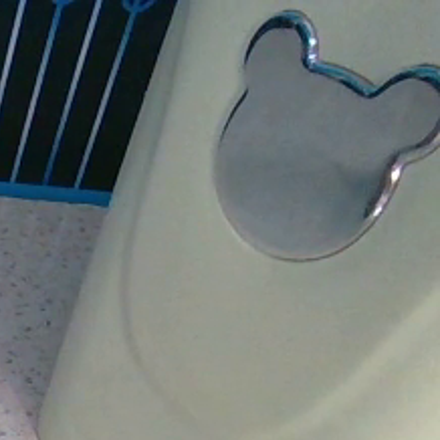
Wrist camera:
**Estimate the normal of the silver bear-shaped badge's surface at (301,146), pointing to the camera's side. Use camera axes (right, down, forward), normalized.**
[-0.69, 0.05, -0.72]

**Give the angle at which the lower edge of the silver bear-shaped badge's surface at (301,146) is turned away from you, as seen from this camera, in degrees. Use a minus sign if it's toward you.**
0

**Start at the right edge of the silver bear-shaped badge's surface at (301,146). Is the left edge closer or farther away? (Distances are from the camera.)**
farther away

